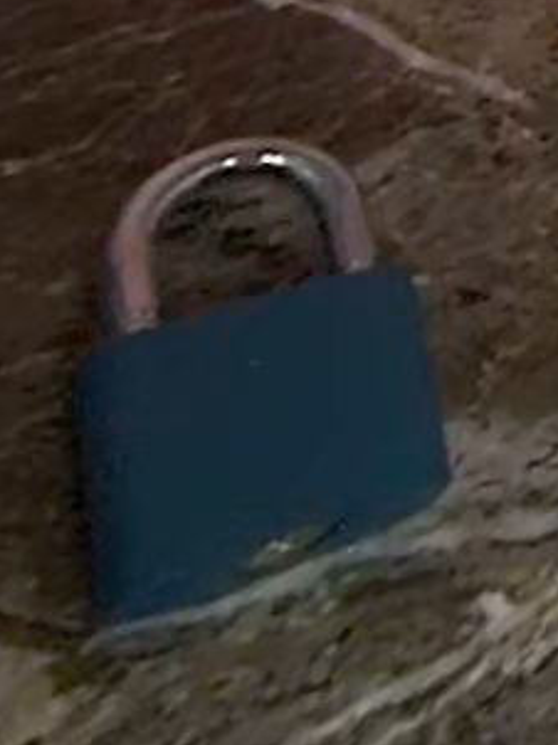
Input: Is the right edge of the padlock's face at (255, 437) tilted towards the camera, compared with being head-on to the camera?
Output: No.
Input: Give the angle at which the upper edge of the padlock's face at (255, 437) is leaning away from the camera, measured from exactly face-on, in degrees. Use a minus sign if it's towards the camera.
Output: 22
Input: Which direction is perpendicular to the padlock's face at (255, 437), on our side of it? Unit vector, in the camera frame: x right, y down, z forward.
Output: x=0.27, y=-0.37, z=-0.89
